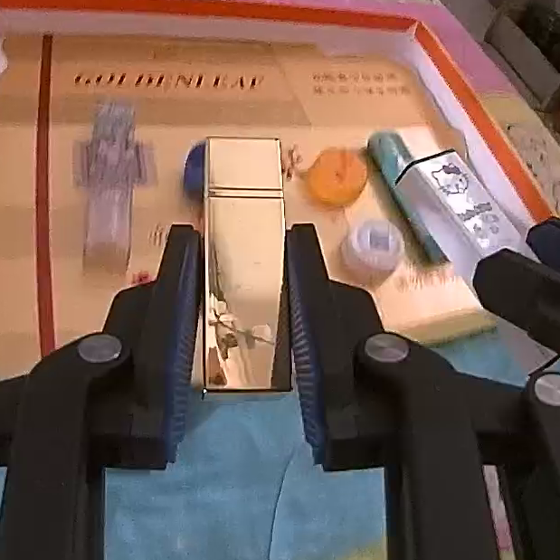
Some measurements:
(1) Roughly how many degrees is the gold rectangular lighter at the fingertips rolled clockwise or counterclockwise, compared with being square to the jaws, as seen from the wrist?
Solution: 0°
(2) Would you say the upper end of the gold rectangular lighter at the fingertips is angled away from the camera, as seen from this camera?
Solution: yes
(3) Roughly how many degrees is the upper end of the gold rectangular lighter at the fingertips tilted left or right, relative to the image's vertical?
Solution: 0°
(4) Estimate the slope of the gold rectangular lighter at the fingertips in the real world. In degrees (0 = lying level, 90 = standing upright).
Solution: 21°
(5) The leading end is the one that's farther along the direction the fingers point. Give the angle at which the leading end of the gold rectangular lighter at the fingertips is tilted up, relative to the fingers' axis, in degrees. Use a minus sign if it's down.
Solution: 47
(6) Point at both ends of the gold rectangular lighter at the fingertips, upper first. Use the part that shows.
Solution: 244,137 and 244,392
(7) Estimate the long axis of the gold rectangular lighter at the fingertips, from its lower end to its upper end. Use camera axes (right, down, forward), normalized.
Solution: x=-0.02, y=-0.99, z=0.15
